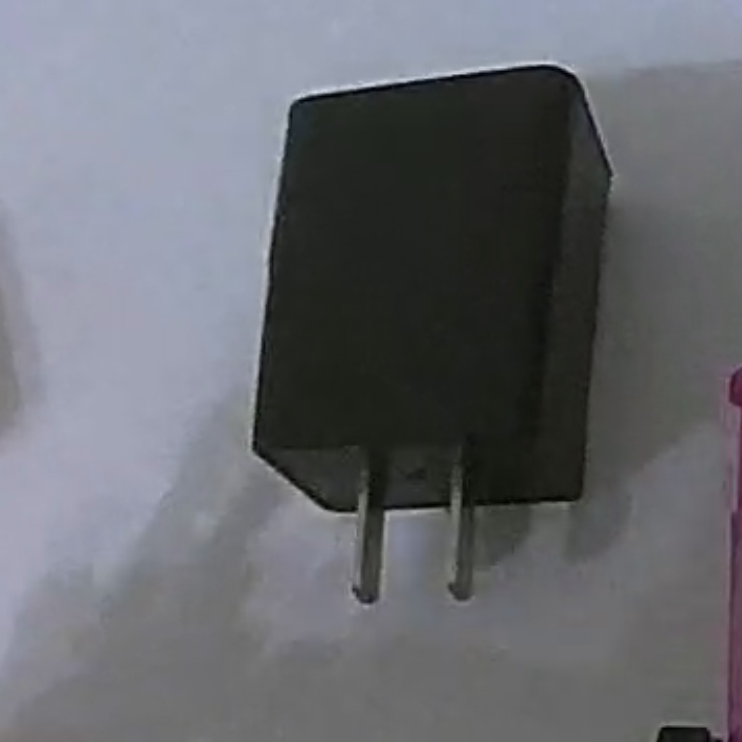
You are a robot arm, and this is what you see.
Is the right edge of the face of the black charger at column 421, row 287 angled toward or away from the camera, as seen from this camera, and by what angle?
22 deg toward the camera
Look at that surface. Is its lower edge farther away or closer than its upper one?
closer
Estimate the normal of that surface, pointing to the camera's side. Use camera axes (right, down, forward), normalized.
[-0.38, -0.35, -0.86]
